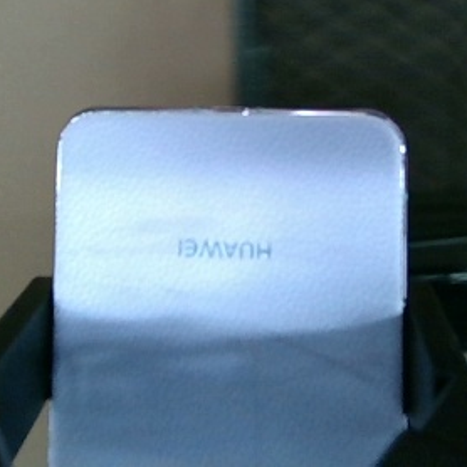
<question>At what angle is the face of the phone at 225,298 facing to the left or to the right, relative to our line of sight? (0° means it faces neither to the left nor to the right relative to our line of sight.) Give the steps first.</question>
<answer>Normal (right, down, forward): x=-0.10, y=0.14, z=-0.99
Result: left by 7 degrees</answer>
